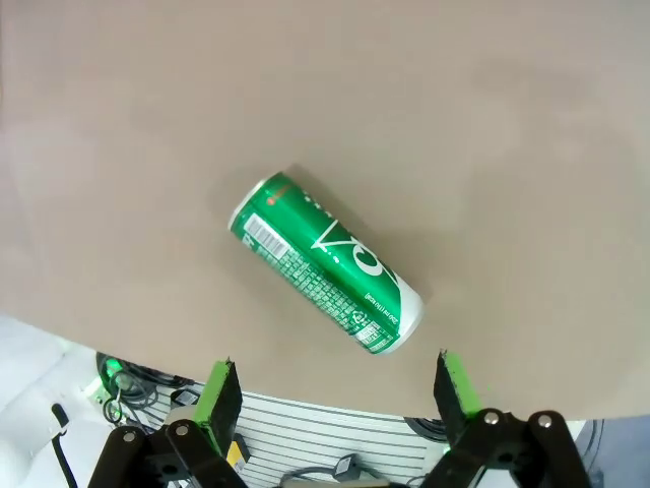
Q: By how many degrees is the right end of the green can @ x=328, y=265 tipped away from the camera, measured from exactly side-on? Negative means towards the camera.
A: 3
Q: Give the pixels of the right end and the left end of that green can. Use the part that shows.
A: x=406, y=339 and x=249, y=191
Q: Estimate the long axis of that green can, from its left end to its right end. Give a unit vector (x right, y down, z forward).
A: [0.73, 0.69, -0.01]
